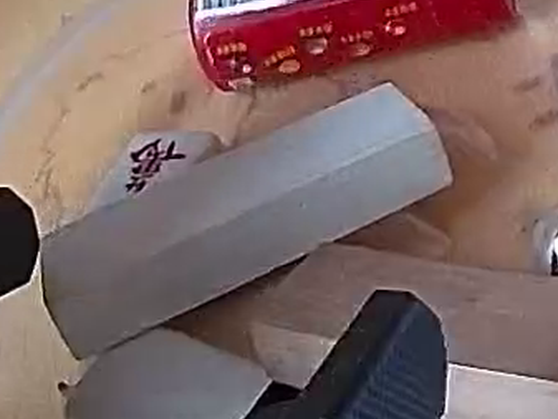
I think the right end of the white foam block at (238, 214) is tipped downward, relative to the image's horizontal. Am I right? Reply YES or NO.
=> NO
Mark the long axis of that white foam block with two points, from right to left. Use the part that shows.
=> (434, 127) and (45, 302)
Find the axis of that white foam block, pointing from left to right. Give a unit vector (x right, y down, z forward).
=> (0.91, -0.41, 0.03)
